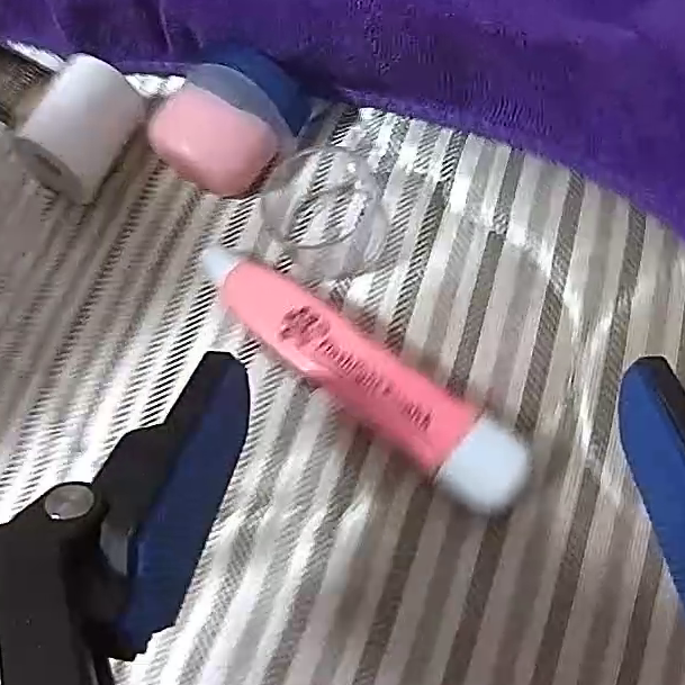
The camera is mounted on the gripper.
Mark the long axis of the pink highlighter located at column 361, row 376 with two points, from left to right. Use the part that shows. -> column 207, row 252 and column 521, row 492
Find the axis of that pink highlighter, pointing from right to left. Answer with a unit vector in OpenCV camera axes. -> (-0.73, -0.56, 0.41)
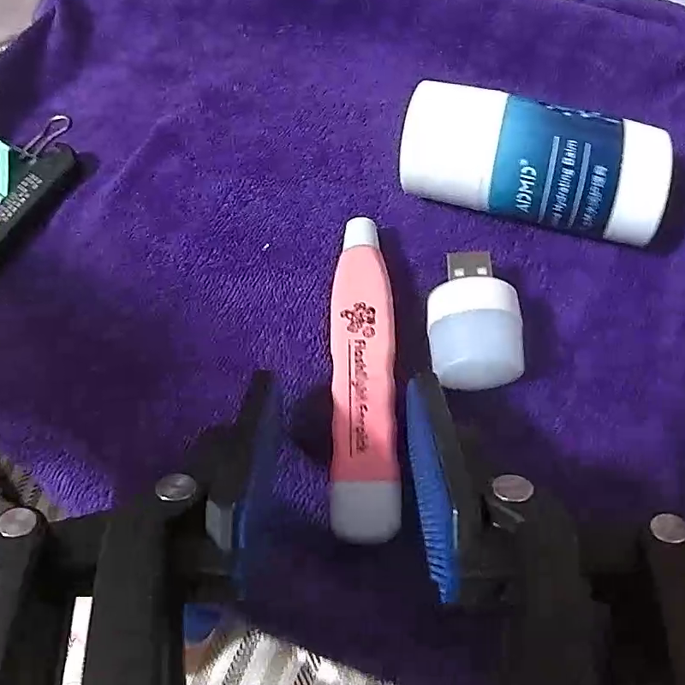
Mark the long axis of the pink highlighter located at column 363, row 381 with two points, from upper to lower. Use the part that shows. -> column 361, row 217 and column 363, row 544
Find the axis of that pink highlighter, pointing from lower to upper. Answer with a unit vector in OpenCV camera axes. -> (0.01, -0.91, 0.42)
